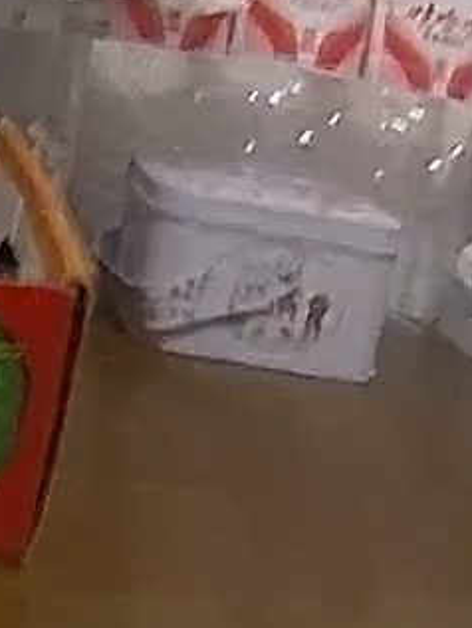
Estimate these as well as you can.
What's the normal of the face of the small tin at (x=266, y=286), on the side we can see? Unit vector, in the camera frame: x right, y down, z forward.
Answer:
[0.28, 0.21, -0.94]
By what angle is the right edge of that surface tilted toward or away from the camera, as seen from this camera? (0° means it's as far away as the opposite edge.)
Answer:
18 deg away
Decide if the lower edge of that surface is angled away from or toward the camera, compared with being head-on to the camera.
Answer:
Away
